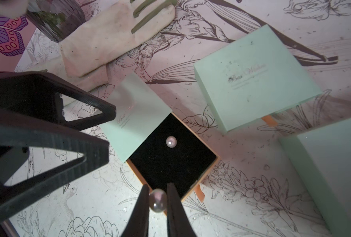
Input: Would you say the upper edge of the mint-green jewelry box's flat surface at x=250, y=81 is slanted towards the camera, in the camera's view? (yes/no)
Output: no
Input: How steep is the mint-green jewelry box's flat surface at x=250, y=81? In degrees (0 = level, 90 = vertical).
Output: 1 deg
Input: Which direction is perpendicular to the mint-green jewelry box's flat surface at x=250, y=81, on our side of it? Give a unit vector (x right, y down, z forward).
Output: x=-0.19, y=-0.24, z=-0.95
